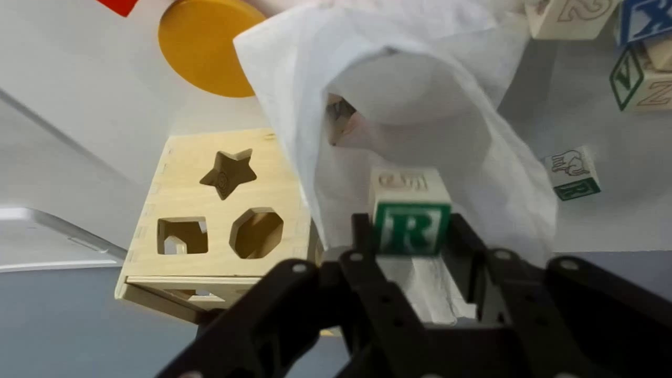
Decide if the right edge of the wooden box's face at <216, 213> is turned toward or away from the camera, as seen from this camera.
toward
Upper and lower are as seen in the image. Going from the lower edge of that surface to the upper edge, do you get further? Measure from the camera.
yes
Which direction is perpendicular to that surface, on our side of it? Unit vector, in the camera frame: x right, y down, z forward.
[-0.23, -0.48, -0.85]
